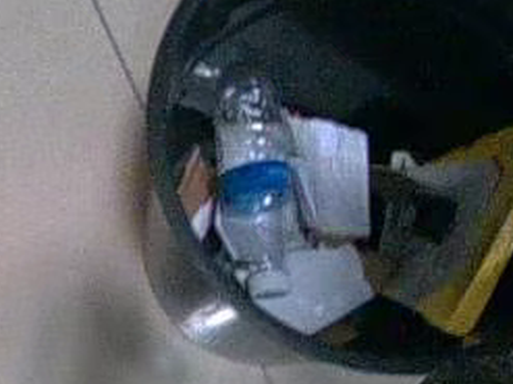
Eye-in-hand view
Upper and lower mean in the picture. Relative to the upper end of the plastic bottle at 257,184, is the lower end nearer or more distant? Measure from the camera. nearer
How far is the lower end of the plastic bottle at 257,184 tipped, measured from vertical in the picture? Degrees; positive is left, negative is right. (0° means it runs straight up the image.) -5
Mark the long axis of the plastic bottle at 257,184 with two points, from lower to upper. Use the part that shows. 267,298 and 247,65
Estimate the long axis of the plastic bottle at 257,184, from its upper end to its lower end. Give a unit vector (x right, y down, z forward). x=0.10, y=0.98, z=-0.18
